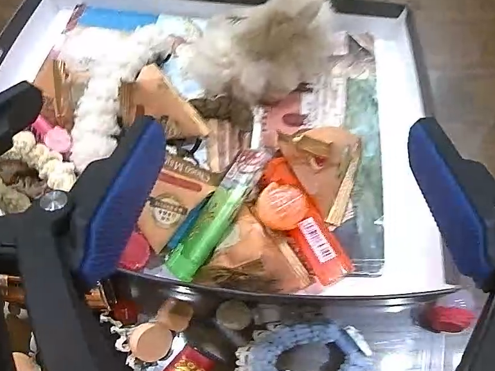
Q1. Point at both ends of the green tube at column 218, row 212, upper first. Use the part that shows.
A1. column 261, row 145 and column 175, row 277

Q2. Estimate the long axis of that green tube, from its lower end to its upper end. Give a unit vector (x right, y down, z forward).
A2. (0.50, -0.83, 0.26)

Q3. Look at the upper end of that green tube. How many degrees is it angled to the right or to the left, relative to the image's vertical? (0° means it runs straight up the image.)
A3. to the right by 33°

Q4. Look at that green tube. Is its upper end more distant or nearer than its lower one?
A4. more distant

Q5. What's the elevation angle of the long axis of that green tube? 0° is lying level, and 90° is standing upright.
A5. 3°

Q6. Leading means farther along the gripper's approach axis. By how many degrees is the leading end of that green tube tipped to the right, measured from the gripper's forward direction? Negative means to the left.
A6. 31

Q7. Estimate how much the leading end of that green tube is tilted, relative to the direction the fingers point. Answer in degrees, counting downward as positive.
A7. -30

